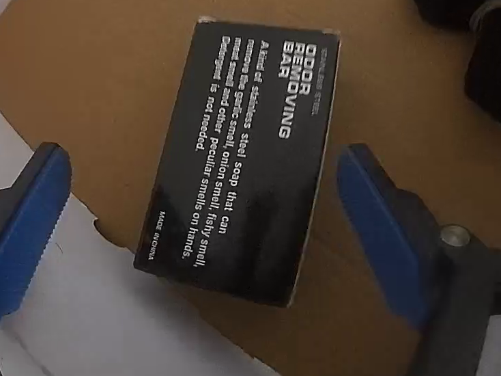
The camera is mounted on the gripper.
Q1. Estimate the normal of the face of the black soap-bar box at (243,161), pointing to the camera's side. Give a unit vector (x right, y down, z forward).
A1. [-0.14, -0.04, -0.99]

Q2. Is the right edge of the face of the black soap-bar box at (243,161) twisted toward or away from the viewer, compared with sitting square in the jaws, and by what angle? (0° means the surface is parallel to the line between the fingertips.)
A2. 16 degrees toward

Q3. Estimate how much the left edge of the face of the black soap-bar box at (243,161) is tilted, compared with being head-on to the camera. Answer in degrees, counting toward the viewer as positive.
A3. -9

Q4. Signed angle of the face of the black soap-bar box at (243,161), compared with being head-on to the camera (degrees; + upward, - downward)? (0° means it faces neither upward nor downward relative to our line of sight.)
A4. 6

